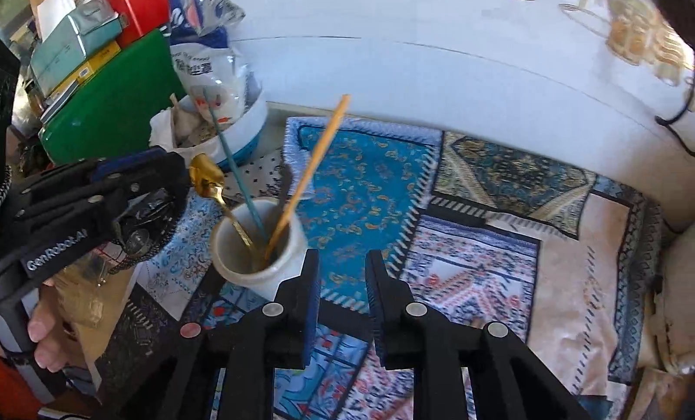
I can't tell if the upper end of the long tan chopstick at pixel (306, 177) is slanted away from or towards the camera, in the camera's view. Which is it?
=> Towards the camera.
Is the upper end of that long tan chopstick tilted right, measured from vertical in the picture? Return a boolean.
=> True
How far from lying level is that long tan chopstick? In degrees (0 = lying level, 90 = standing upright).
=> 49 deg.
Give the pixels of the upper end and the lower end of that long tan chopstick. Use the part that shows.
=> (350, 95) and (264, 260)
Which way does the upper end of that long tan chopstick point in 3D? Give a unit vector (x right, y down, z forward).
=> x=0.48, y=-0.72, z=-0.51
